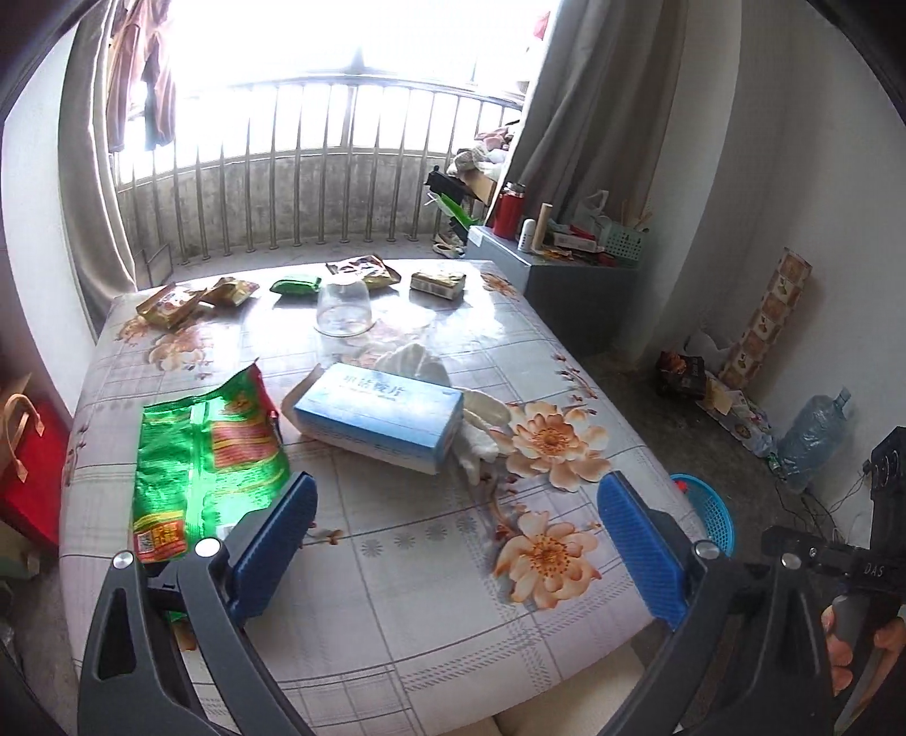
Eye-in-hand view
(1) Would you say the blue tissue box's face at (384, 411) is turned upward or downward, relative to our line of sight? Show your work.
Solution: Normal (right, down, forward): x=0.01, y=-0.81, z=-0.59
Result: up
